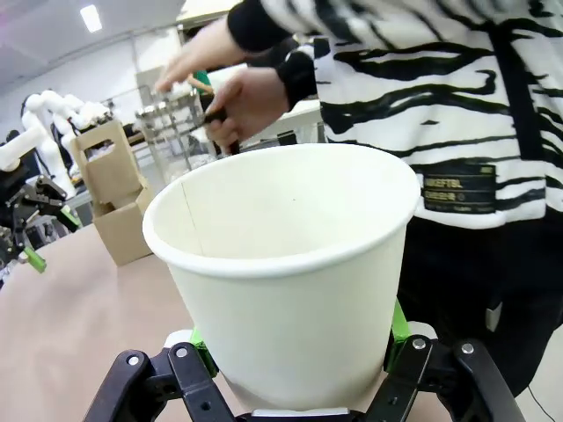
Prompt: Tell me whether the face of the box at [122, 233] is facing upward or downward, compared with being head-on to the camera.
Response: Down.

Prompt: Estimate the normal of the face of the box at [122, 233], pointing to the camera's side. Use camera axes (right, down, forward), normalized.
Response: (0.34, 0.32, -0.88)

